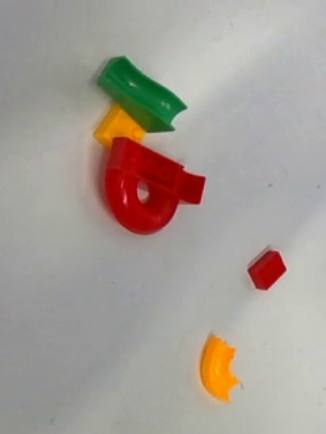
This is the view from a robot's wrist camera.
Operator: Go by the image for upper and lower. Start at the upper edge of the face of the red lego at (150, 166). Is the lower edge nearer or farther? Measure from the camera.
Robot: Farther.
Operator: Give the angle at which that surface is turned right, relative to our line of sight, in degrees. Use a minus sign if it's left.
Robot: 31
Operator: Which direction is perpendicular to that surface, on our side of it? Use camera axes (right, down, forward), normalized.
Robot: x=0.52, y=0.27, z=-0.81
